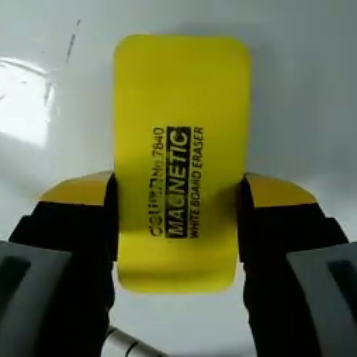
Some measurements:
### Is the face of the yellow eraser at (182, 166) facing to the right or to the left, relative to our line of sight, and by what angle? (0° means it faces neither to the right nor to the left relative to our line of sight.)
Right by 2 degrees

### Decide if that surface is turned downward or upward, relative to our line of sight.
Down

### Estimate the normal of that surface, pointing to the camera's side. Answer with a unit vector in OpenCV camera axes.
[0.01, 0.31, -0.95]

